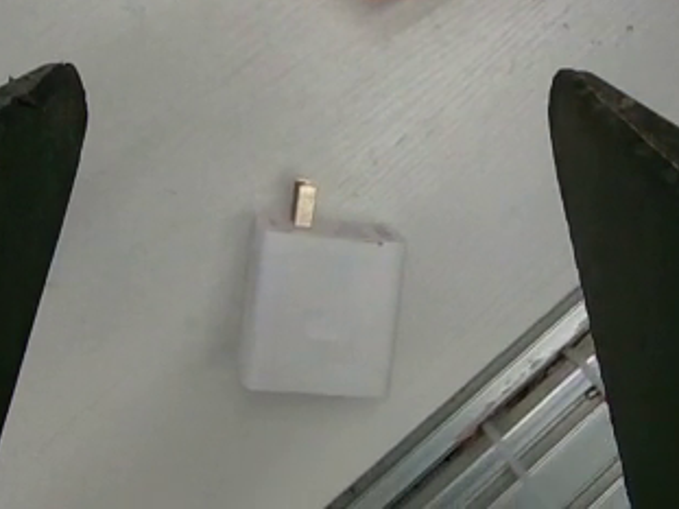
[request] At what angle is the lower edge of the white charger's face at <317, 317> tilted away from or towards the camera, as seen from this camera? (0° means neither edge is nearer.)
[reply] away by 18°
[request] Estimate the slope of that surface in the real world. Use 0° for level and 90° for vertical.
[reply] 1°
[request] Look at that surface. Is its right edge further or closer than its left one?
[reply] further
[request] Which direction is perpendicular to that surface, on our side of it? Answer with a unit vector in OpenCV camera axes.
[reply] [0.16, 0.24, -0.96]
